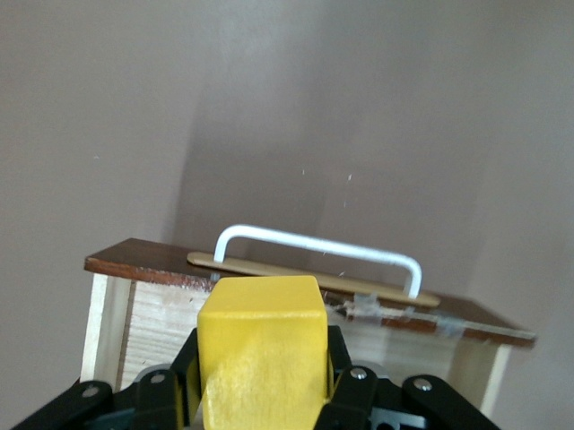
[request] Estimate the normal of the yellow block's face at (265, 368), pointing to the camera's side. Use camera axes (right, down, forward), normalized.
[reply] x=0.02, y=0.07, z=-1.00
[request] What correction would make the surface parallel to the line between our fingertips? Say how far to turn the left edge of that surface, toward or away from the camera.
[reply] turn it 1 degree away from the camera
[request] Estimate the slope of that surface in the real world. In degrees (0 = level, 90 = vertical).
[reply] 5 degrees
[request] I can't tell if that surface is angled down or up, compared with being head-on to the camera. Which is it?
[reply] down
